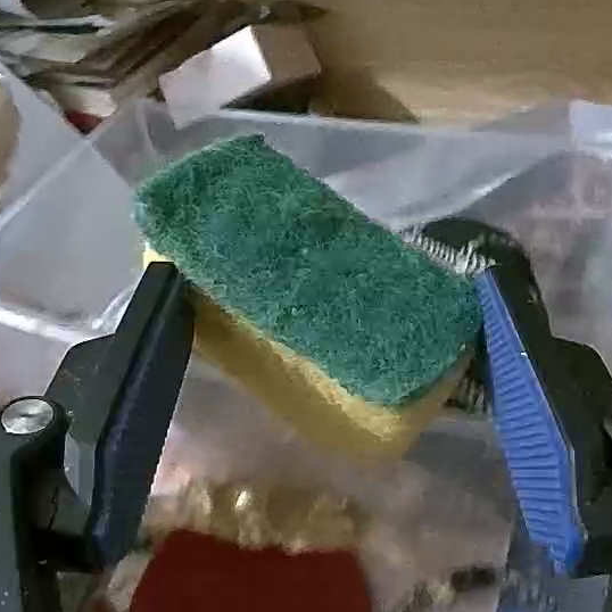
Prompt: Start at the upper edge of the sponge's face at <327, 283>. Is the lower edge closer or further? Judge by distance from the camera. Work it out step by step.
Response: Normal (right, down, forward): x=0.02, y=-0.53, z=-0.85
Result: closer

